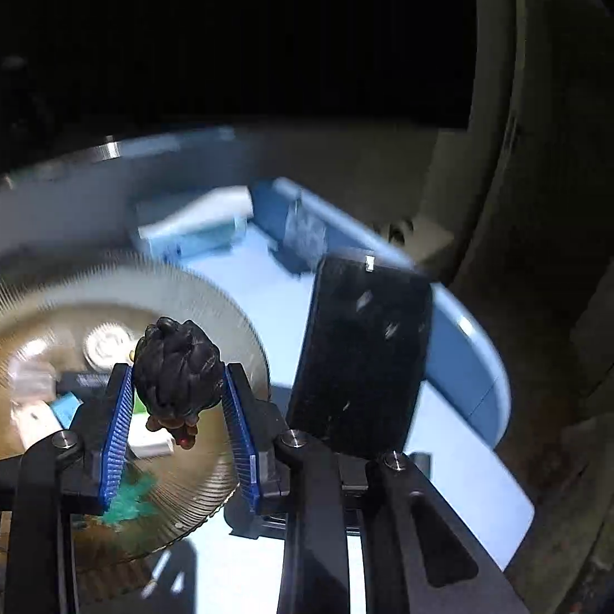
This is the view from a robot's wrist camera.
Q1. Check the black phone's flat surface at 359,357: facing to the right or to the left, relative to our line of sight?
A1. Right.

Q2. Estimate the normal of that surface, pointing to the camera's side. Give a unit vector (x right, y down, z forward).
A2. [0.16, -0.10, -0.98]

